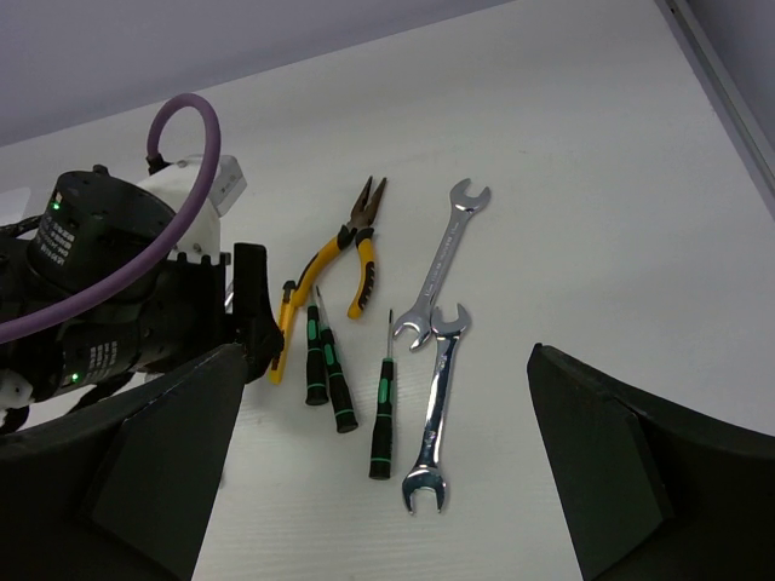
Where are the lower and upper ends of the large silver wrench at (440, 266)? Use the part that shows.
(406, 348) and (475, 181)
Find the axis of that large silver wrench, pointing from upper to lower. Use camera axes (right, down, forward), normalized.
(-0.39, 0.86, -0.33)
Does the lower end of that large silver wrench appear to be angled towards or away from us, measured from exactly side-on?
Towards.
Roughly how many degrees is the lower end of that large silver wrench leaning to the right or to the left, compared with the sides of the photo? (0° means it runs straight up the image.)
22 degrees left.
